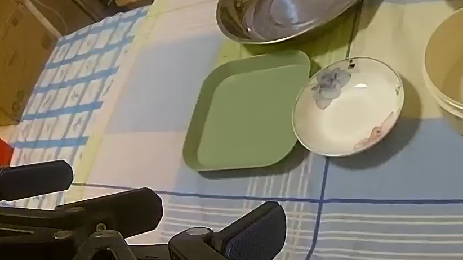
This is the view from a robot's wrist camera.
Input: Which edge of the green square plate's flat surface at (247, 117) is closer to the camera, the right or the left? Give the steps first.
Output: Normal (right, down, forward): (-0.53, -0.52, -0.67)
Result: right
